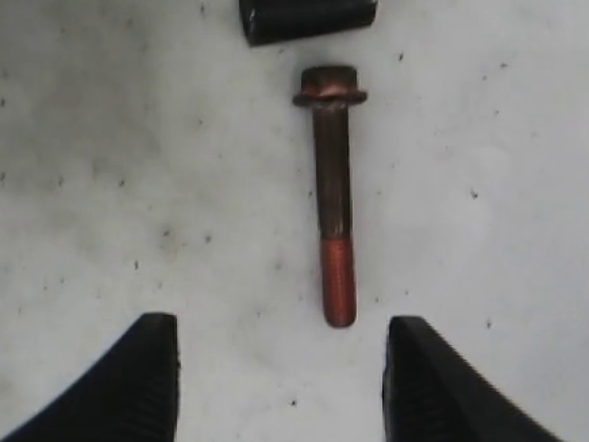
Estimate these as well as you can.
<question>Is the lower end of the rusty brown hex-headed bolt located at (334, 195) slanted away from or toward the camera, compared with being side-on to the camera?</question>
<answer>away</answer>
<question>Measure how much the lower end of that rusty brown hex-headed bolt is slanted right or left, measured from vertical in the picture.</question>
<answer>3° right</answer>
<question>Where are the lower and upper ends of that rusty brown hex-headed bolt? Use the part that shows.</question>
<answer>(342, 327) and (327, 66)</answer>
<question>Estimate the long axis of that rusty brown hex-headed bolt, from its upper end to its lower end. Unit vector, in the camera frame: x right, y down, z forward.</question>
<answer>x=0.07, y=0.93, z=0.36</answer>
